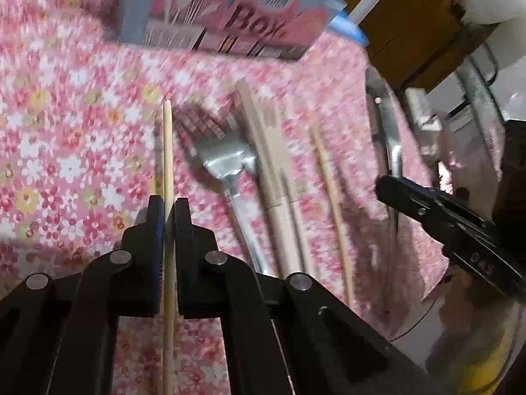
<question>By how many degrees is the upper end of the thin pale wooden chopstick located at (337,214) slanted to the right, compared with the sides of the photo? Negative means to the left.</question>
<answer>-12</answer>
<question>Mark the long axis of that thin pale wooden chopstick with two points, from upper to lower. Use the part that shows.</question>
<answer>(312,122) and (351,308)</answer>
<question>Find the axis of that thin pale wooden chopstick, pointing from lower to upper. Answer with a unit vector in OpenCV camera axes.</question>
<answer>x=-0.20, y=-0.96, z=0.20</answer>
